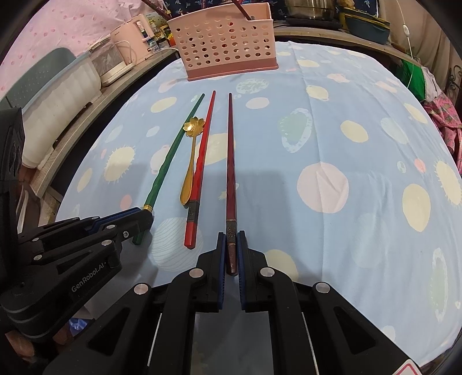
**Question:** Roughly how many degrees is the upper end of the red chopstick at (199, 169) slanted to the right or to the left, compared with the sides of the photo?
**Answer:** 9° to the right

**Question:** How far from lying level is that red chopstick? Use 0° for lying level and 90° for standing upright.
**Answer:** 1°

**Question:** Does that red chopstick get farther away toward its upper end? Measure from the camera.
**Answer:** Yes

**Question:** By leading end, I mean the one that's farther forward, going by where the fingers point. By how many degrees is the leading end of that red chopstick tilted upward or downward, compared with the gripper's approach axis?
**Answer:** 44° upward

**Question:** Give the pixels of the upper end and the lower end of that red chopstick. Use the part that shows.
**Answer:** (214, 90) and (189, 249)

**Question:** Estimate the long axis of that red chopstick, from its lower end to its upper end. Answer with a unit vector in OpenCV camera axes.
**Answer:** x=0.02, y=-0.83, z=0.55

